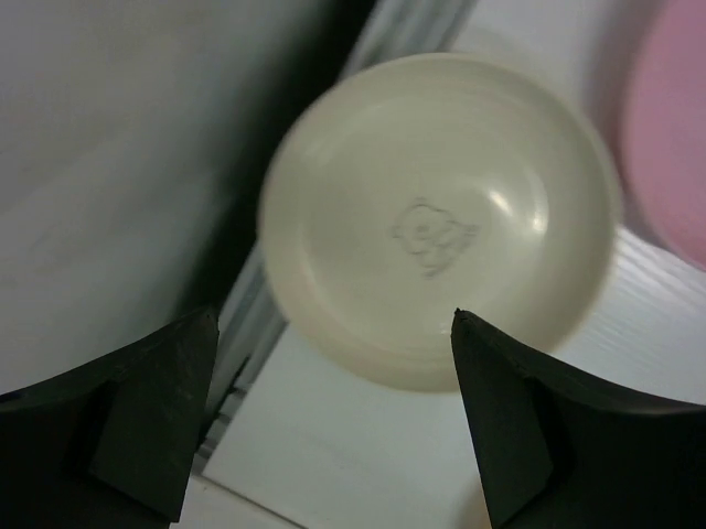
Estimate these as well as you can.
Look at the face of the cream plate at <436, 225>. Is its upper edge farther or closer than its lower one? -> Closer
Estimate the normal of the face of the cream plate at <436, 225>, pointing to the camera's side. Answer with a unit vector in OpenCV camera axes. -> (-0.11, 0.32, -0.94)
